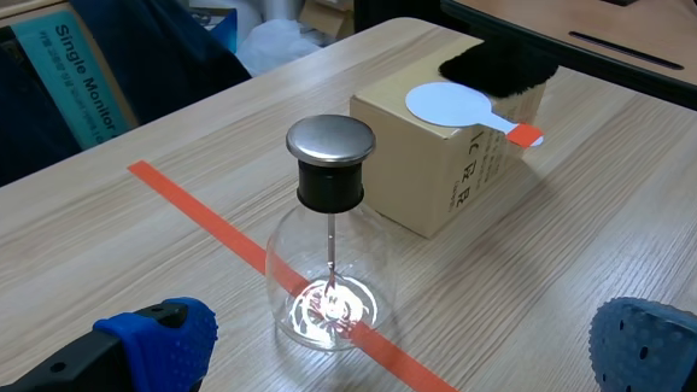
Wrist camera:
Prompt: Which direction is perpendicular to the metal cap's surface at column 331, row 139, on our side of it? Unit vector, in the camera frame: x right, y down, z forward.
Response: x=0.02, y=-0.77, z=-0.64

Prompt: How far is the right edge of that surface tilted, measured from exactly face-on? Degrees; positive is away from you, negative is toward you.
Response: 0

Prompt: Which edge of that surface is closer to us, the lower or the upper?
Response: lower

